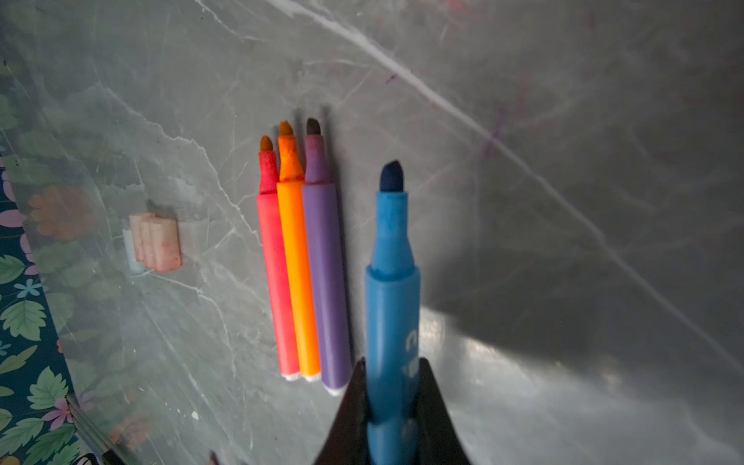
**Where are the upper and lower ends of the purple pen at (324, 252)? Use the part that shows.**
(312, 118) and (338, 395)

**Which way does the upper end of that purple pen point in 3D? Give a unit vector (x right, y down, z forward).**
(-0.06, -0.98, -0.20)

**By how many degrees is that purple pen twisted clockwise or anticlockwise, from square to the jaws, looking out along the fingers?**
3 degrees anticlockwise

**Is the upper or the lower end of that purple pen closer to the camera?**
the upper end

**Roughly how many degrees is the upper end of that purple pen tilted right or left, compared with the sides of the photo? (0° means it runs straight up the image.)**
5 degrees left

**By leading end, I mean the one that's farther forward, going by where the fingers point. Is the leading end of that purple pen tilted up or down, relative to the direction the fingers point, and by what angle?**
73 degrees up

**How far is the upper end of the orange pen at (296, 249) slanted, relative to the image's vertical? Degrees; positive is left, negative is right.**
6

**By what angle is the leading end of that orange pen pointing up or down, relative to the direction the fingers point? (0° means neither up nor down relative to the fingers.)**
73 degrees up

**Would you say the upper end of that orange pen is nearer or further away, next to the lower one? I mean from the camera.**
nearer

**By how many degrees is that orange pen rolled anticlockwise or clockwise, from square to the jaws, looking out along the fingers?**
3 degrees anticlockwise

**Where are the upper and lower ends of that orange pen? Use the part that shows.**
(284, 121) and (310, 382)

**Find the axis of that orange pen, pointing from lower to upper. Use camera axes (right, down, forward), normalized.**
(-0.06, -0.98, -0.19)

